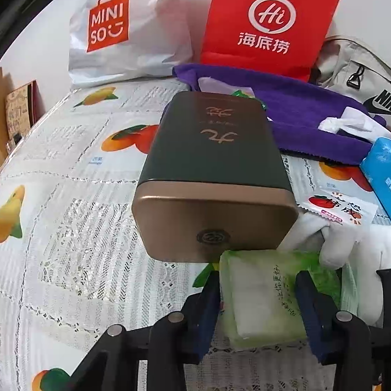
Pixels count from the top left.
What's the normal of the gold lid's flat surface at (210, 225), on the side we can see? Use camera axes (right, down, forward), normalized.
[-0.04, 0.71, -0.70]

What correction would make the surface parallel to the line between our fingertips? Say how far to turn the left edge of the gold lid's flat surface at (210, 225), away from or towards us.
turn it away from us by 9 degrees

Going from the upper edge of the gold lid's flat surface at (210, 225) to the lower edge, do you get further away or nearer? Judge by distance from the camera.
further away

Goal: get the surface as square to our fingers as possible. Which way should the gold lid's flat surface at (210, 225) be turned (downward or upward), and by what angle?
turn it up by 38 degrees

